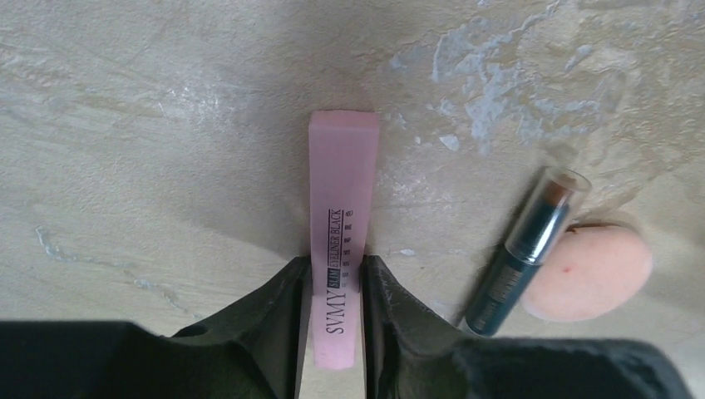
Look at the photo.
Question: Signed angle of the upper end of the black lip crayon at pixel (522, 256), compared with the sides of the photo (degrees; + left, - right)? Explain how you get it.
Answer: Ends: upper (574, 172); lower (471, 336)
Result: -32

